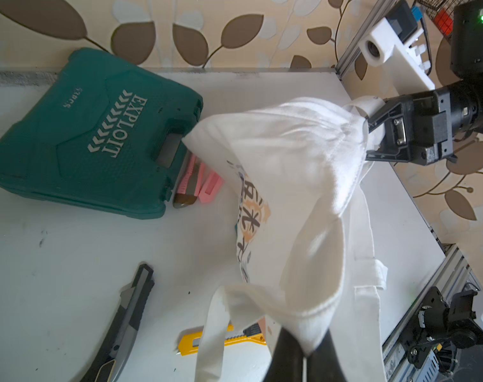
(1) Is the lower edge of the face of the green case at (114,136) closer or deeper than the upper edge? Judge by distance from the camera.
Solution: Closer.
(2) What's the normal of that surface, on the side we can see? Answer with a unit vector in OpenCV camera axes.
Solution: (0.22, -0.39, -0.89)
